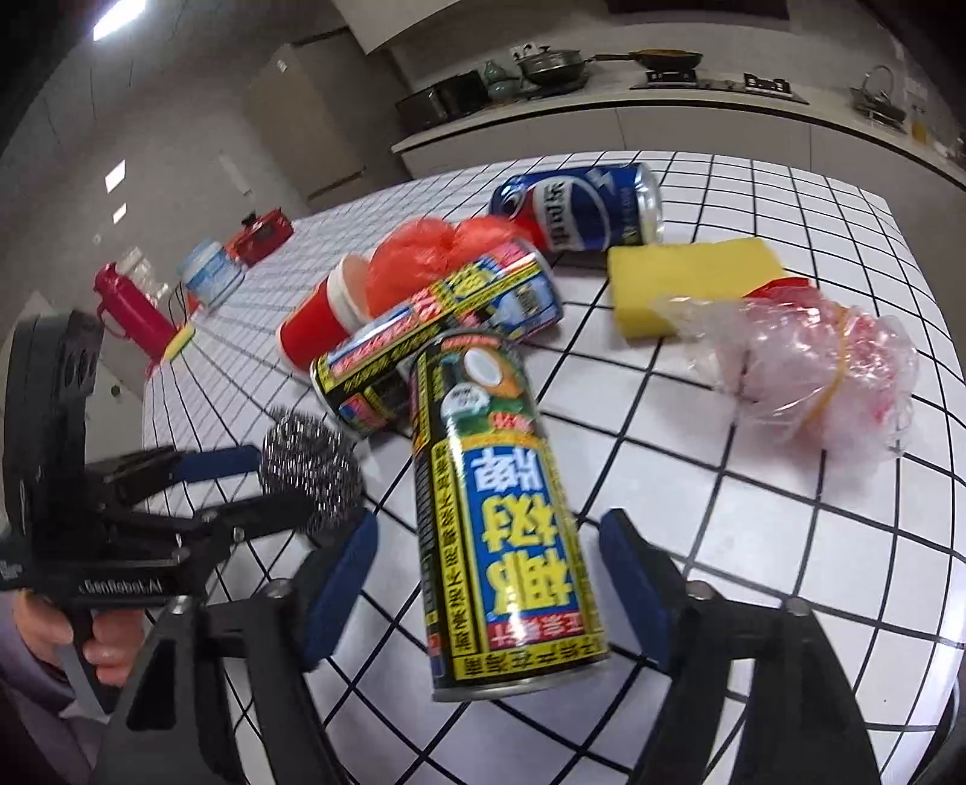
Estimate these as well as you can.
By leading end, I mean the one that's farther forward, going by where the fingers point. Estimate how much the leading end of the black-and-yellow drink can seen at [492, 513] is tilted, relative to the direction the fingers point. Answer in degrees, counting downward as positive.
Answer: -41
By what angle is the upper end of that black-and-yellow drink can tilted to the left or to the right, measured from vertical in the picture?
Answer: 9° to the left
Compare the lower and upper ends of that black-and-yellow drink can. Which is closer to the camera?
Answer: the lower end
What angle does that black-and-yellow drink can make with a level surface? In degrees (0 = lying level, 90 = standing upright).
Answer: 5°
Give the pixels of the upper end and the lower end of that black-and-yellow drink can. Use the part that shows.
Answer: [464, 328] and [520, 694]
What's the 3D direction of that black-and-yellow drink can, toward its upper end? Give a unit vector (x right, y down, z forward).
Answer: x=-0.13, y=-0.78, z=0.61
